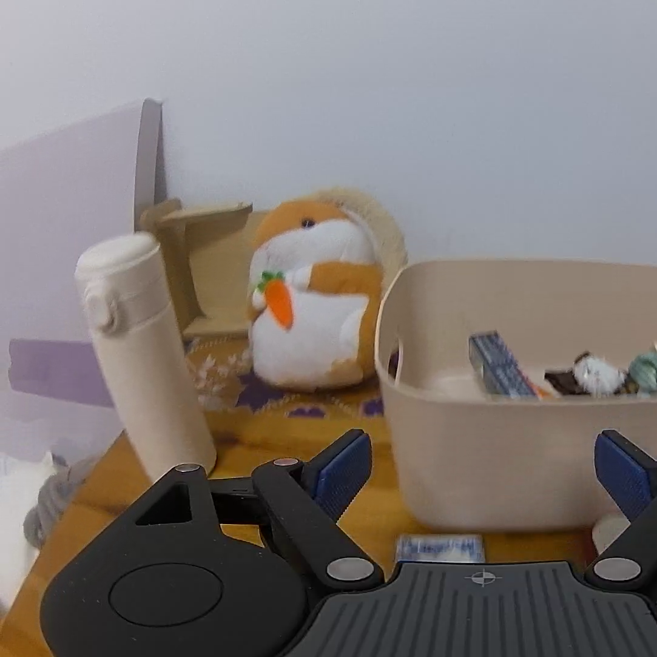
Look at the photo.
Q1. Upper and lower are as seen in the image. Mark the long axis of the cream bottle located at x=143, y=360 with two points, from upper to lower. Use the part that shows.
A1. x=117, y=236 and x=184, y=479

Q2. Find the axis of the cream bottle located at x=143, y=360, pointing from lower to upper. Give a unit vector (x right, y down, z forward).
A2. (-0.05, -0.88, -0.46)

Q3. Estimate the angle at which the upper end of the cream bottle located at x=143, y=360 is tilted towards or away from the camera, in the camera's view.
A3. towards by 29°

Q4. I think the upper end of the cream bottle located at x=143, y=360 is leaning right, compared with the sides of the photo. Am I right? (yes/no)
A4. no

